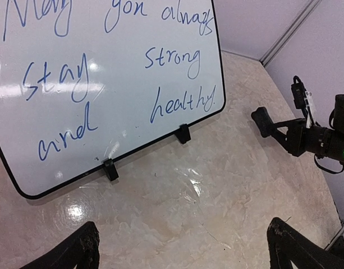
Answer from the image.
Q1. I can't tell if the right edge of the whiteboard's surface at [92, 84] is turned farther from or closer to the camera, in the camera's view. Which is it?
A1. Farther from the camera.

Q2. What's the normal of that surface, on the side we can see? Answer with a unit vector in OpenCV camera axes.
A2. [0.63, 0.19, -0.75]

